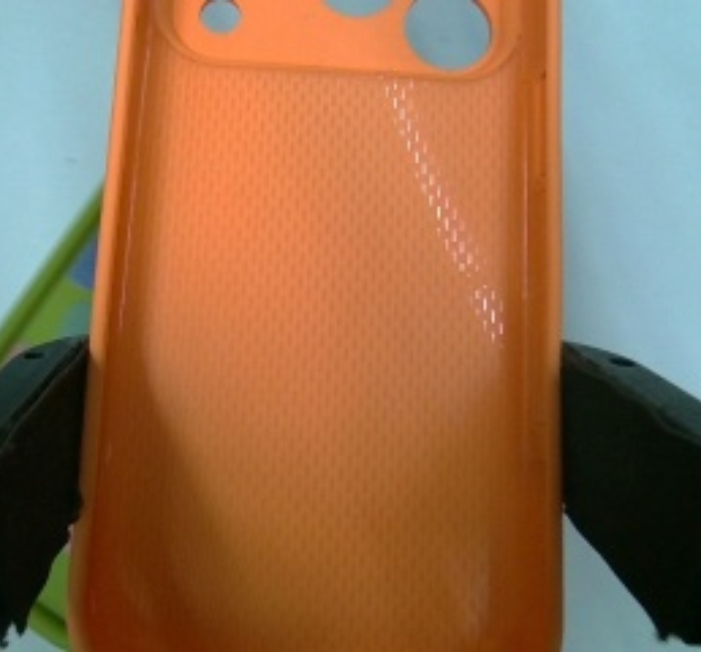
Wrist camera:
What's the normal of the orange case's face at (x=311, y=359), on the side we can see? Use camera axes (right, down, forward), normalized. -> x=0.15, y=-0.14, z=-0.98
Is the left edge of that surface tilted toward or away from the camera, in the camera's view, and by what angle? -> Toward by 5 degrees
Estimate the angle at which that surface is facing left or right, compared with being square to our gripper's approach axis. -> Left by 1 degree
